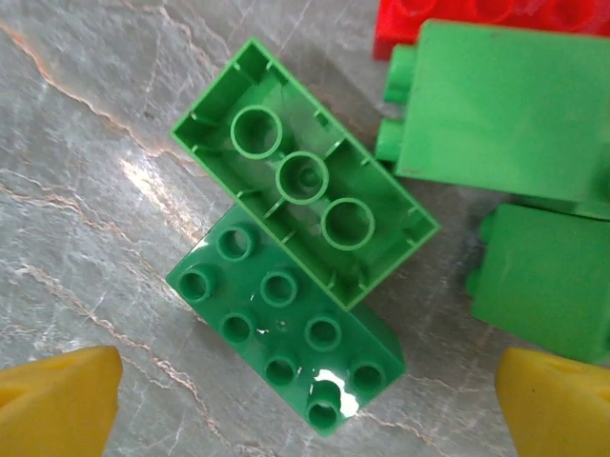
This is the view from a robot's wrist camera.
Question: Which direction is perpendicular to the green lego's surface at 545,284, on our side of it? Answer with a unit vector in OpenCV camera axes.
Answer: [-0.80, 0.08, -0.60]

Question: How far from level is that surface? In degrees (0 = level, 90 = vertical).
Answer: 45°

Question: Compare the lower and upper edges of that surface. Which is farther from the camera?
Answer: Lower

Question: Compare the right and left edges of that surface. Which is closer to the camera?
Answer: Right

